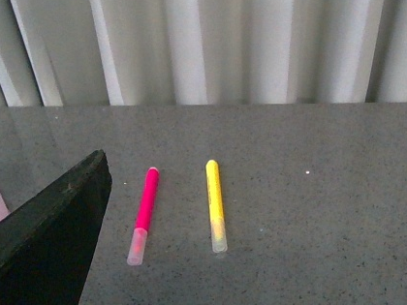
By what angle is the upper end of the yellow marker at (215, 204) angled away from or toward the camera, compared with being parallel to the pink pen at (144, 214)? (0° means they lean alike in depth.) 3 degrees away
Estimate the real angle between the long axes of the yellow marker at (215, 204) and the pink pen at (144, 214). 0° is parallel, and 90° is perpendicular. 7 degrees
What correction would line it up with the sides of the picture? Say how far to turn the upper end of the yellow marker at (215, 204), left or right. turn it 6 degrees right
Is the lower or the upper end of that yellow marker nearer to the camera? lower
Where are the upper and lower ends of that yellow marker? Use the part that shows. (211, 160) and (220, 252)
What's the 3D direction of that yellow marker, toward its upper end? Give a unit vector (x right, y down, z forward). [-0.05, -0.67, 0.74]
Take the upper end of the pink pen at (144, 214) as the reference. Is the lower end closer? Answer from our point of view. yes
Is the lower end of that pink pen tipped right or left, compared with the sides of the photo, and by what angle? 12 degrees left
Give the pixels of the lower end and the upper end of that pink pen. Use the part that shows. (133, 265) and (154, 167)
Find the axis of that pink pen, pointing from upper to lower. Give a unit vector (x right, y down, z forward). [-0.06, 0.71, -0.70]
